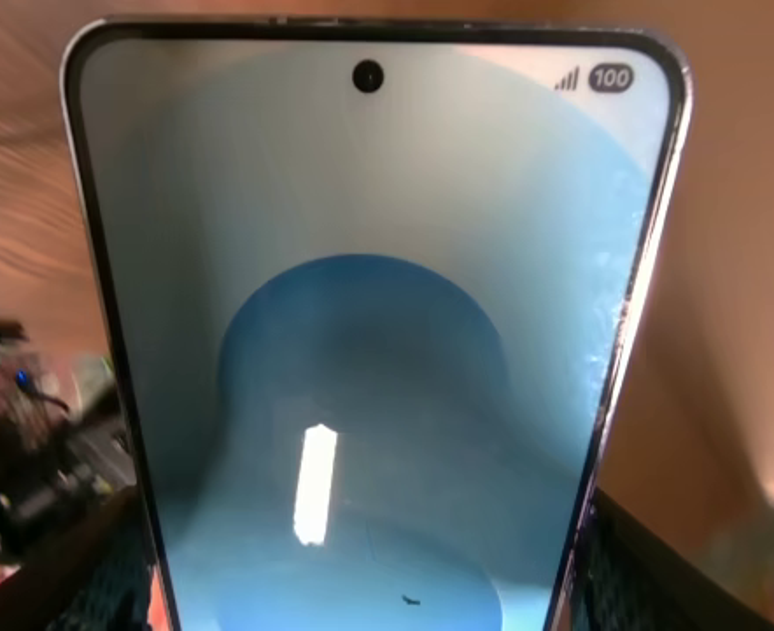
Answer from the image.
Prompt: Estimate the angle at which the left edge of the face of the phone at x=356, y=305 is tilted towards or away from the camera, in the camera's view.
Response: 3 degrees away.

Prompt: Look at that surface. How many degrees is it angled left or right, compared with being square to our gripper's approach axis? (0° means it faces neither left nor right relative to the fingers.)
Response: 2 degrees left.

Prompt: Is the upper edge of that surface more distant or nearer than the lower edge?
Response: Nearer.

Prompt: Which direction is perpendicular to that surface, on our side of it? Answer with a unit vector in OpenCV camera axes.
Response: [0.00, 0.37, -0.93]

